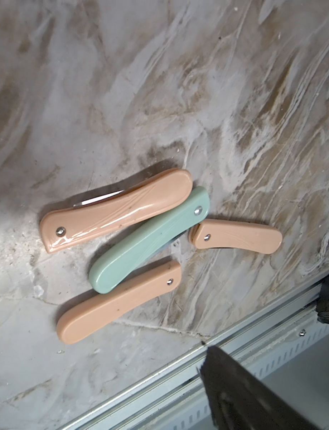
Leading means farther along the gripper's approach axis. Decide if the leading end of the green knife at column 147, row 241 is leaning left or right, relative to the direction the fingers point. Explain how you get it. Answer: Ends: right column 210, row 196; left column 90, row 283
Axis, left to right (right, down, forward): x=0.76, y=-0.53, z=0.37
Fingers: x=-0.29, y=-0.43, z=0.86
Result: Right
